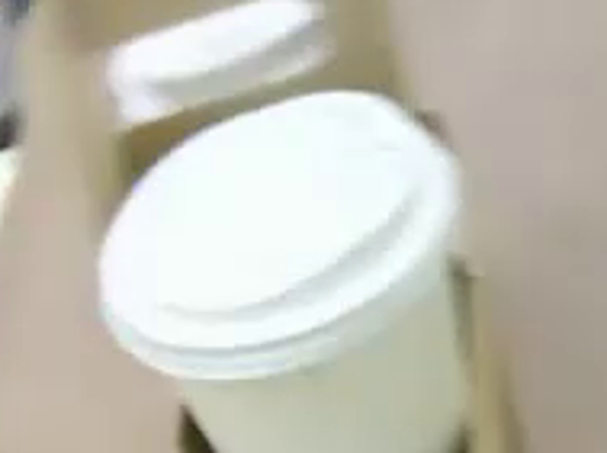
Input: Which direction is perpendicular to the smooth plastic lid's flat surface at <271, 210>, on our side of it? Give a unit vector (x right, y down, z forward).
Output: x=-0.29, y=-0.71, z=-0.64
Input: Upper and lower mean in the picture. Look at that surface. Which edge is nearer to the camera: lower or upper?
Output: lower
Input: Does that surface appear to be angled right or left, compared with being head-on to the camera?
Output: left
